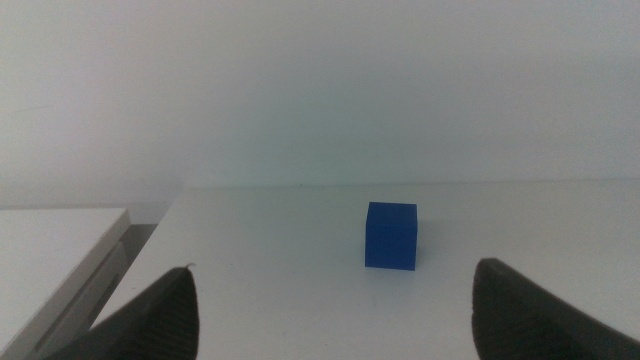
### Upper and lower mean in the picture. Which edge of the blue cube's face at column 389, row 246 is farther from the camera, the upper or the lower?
Lower.

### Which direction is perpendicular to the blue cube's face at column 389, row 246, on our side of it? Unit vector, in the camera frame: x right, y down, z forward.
x=-0.23, y=0.39, z=-0.89

